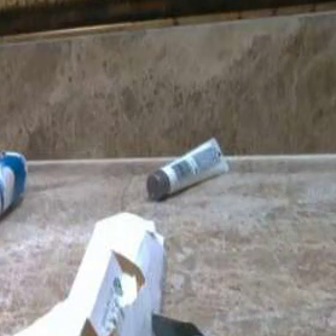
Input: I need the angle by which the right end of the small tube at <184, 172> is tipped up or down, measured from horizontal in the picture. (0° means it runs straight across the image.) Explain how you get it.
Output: Ends: right <224, 152>; left <147, 191>
Result: 27 deg up
